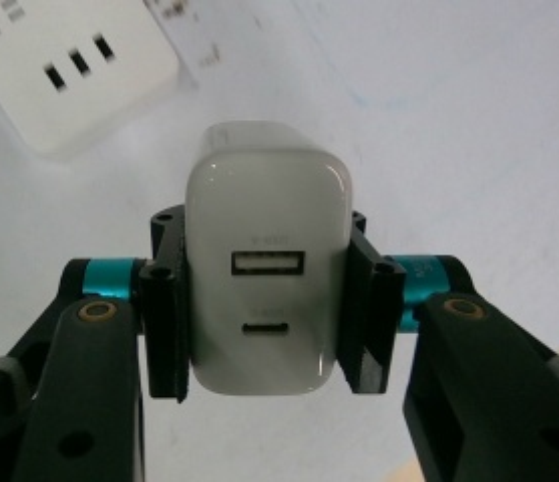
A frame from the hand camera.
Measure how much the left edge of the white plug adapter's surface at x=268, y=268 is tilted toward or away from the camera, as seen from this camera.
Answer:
toward the camera by 8°
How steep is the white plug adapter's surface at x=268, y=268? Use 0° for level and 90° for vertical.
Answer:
15°
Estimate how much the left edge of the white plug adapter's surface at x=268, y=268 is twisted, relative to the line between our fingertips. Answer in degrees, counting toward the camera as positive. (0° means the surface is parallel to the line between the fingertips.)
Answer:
0
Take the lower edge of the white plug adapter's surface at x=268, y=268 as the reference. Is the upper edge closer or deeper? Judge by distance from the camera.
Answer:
closer
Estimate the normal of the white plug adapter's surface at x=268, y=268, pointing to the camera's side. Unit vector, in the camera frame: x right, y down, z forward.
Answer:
(0.16, 0.27, -0.95)
